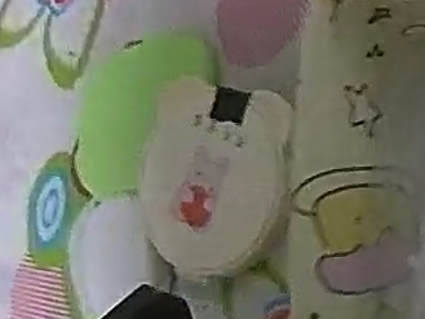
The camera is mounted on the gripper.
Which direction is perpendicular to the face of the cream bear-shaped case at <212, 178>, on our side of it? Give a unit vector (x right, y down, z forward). (-0.55, -0.21, -0.81)
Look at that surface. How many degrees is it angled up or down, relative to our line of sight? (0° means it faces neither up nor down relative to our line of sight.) Up by 13 degrees
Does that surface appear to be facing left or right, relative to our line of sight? Left
